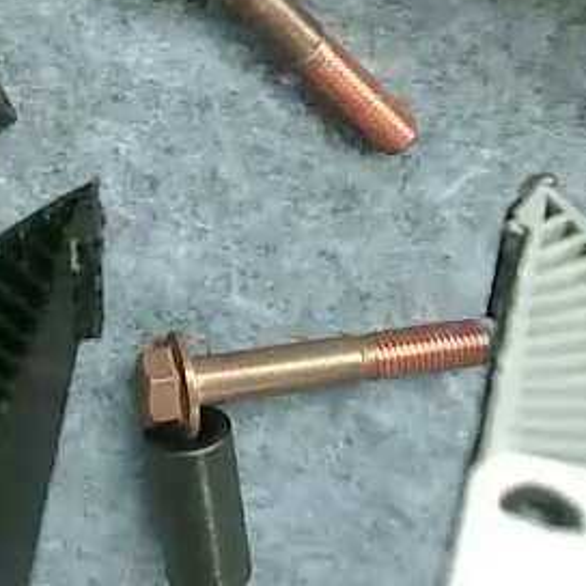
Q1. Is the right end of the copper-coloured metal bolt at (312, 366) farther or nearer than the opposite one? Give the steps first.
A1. Ends: right (494, 339); left (138, 392)
Axis, left to right (right, down, forward): (0.94, -0.14, 0.31)
Result: Farther

